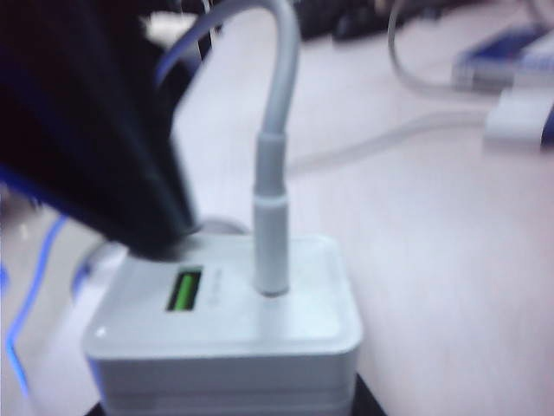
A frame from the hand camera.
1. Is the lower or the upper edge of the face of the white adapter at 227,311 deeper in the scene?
Upper
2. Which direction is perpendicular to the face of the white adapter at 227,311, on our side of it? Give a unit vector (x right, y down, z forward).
[0.00, -0.81, -0.59]
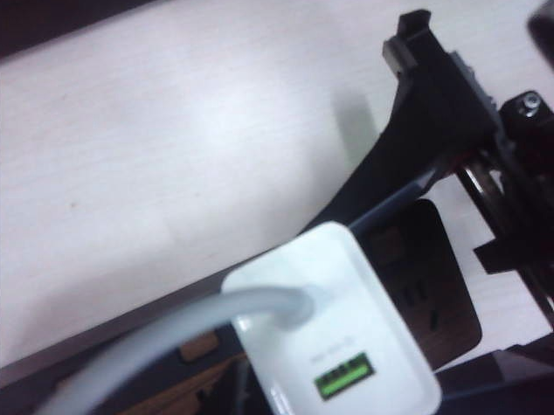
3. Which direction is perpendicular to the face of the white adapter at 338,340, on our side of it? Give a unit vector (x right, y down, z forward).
[0.00, -0.18, -0.98]
